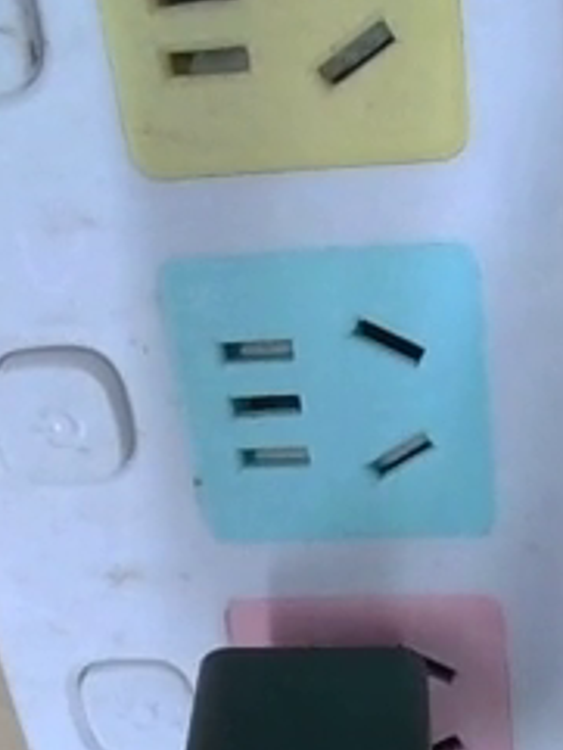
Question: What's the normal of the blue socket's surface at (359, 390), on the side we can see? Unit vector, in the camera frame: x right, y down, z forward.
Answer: [-0.19, 0.41, -0.89]

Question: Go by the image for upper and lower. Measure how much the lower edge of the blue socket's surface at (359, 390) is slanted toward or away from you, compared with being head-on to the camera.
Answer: 25° away.

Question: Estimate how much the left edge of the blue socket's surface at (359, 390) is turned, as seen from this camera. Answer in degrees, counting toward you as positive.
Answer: -9

